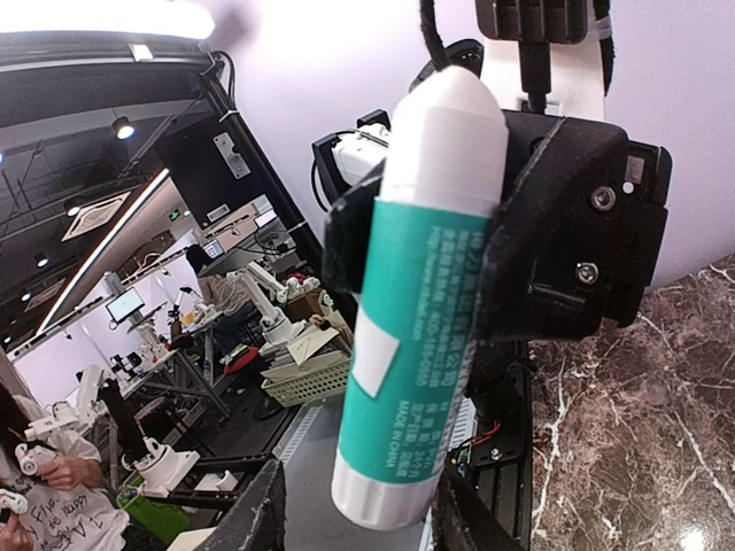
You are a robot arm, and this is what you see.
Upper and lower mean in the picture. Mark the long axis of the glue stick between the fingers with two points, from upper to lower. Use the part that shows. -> (457,67) and (372,529)
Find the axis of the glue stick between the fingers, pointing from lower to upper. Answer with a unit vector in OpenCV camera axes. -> (0.15, -0.97, -0.18)
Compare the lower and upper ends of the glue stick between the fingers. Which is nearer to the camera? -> upper
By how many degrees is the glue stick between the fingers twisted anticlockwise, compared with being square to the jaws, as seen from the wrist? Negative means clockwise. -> -9
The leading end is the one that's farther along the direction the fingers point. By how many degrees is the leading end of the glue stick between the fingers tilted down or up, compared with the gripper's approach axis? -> up by 75°
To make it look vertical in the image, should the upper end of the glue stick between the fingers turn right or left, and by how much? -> turn it left by 10°
